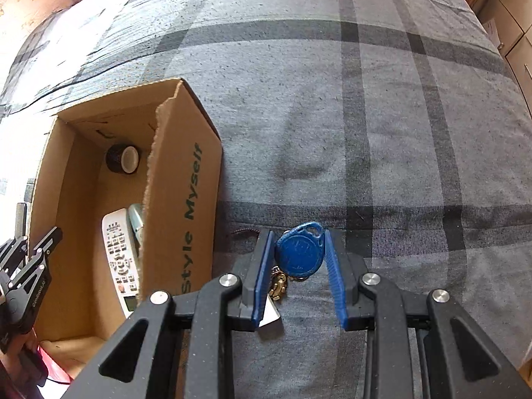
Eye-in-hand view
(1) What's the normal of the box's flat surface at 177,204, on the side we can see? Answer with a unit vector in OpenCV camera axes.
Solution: [0.98, 0.01, -0.19]
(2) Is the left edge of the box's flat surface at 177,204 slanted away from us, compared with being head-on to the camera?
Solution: no
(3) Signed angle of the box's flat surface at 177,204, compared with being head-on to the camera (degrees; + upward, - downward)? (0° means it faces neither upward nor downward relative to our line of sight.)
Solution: -4
